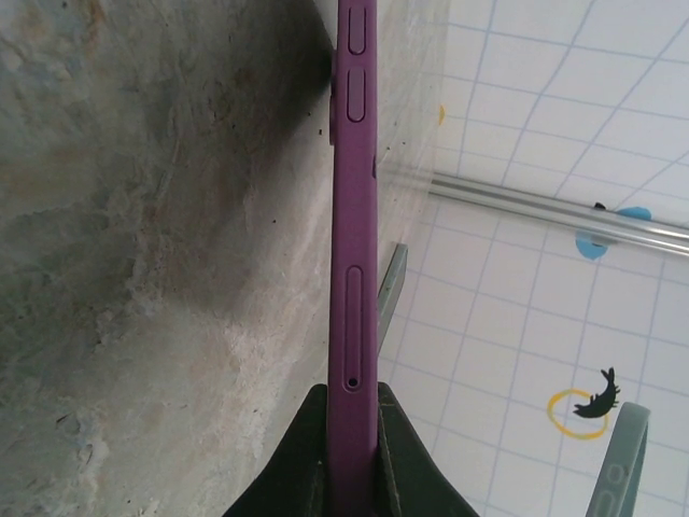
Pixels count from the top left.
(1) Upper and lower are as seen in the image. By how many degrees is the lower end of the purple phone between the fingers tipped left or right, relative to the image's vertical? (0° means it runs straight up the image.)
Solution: 0 deg.
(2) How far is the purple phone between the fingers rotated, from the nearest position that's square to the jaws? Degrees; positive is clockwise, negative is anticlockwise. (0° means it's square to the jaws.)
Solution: 1
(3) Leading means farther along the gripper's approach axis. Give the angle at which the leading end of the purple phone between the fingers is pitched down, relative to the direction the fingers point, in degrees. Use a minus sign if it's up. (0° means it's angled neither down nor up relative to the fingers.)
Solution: -52
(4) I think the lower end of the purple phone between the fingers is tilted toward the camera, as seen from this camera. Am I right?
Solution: Yes.
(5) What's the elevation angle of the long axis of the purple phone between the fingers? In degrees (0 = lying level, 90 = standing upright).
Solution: 17 deg.
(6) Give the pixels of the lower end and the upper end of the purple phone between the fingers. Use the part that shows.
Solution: (x=351, y=516) and (x=355, y=0)
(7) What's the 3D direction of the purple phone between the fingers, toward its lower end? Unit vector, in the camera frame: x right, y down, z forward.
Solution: x=-0.01, y=0.98, z=-0.19
